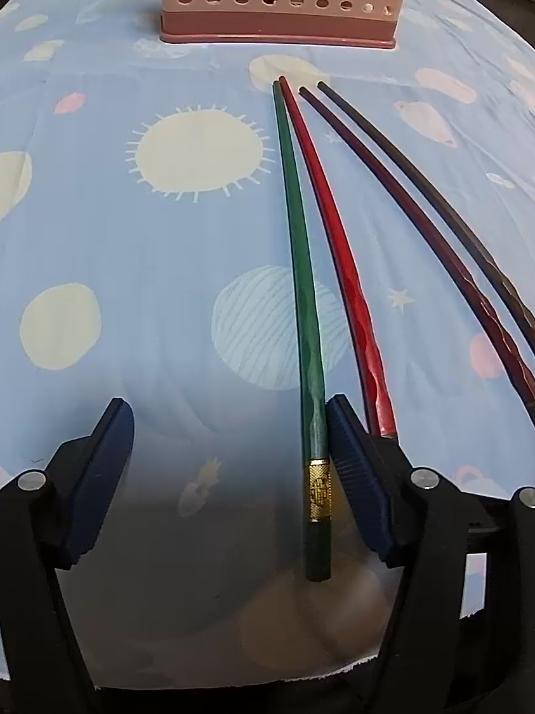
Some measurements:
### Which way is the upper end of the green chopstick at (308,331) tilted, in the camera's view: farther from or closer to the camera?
Farther.

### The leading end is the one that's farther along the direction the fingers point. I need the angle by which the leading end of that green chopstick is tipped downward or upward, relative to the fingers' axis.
Up by 47 deg.

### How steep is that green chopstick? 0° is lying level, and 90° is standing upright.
1 deg.

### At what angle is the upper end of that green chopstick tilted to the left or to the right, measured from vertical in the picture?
Left by 5 deg.

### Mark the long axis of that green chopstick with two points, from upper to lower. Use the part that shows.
(275,81) and (317,581)

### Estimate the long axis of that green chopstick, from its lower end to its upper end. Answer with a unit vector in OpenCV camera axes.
(-0.04, -0.95, 0.33)

